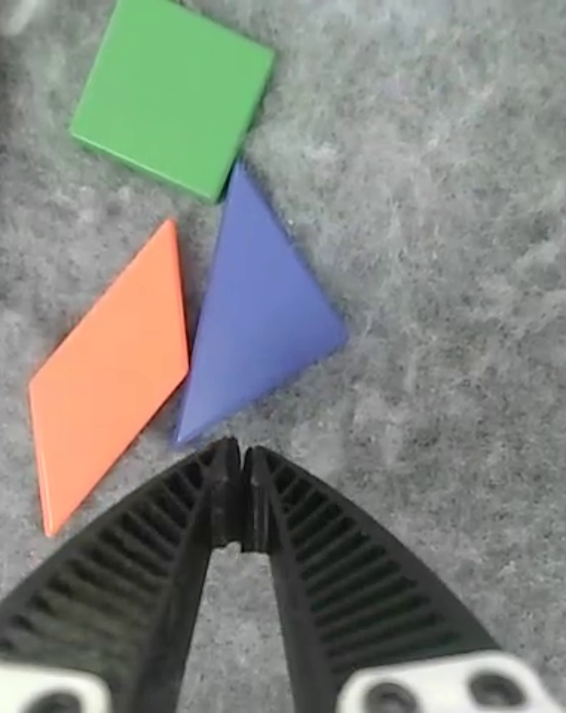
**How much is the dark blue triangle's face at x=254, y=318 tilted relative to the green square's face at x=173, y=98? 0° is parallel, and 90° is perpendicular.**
4 degrees

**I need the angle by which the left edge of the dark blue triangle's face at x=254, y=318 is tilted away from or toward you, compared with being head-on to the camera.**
2 degrees toward

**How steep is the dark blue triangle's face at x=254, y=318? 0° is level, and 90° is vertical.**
3 degrees

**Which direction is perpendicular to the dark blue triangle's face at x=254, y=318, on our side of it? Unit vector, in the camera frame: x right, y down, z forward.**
[0.07, 0.04, -1.00]

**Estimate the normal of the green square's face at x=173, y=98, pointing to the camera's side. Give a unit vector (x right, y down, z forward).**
[0.10, 0.10, -0.99]

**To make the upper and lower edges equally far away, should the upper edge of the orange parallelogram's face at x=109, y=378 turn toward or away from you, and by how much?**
Turn it 4 degrees away from me

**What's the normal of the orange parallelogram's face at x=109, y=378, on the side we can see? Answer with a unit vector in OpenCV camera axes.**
[0.05, 0.04, -1.00]

